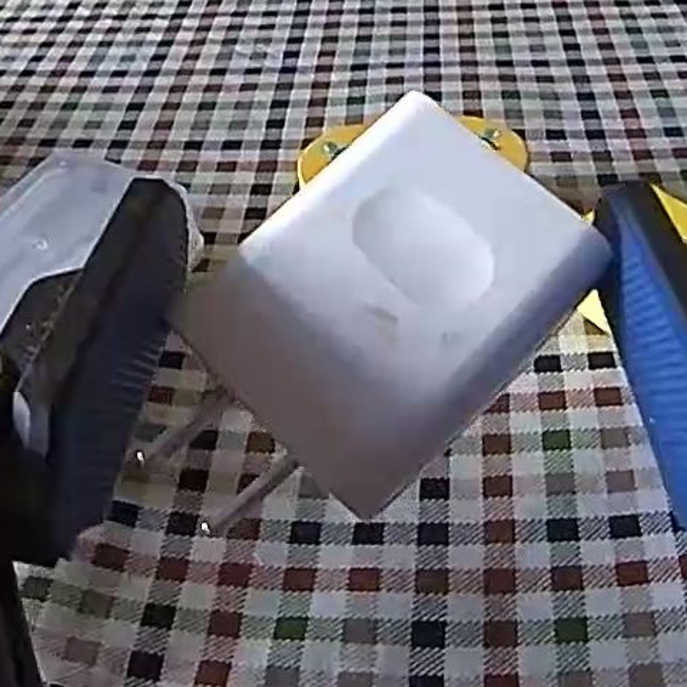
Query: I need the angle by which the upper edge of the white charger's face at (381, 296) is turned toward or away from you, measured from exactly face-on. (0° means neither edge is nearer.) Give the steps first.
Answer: Normal (right, down, forward): [-0.09, -0.16, -0.98]
Result: 12 degrees away from me.
